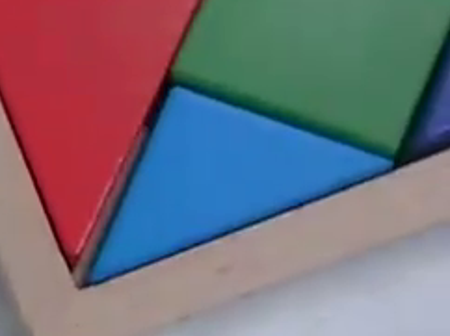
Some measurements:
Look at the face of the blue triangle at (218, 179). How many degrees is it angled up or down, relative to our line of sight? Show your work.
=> Normal (right, down, forward): [0.25, -0.20, -0.95]
Result: Up by 12°.
